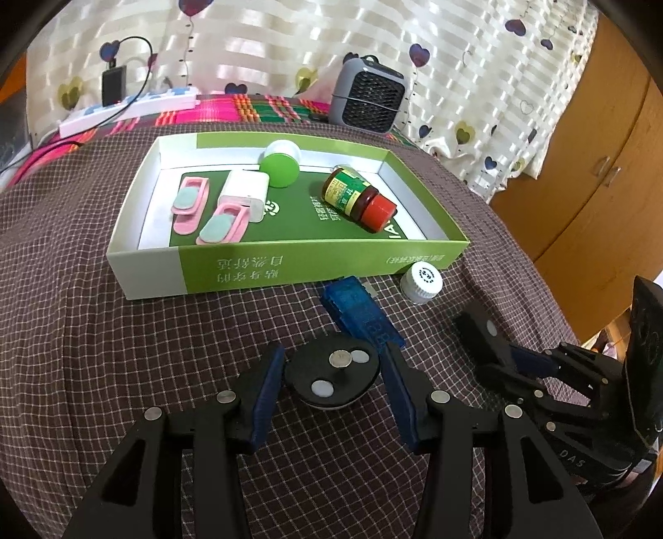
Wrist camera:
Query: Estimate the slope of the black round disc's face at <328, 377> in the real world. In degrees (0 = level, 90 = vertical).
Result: 22°
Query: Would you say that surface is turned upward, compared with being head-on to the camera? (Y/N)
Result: Y
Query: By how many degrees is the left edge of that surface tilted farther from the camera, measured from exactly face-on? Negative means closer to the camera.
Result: 3
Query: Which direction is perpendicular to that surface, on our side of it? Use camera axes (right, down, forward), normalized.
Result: (-0.04, -0.77, -0.63)
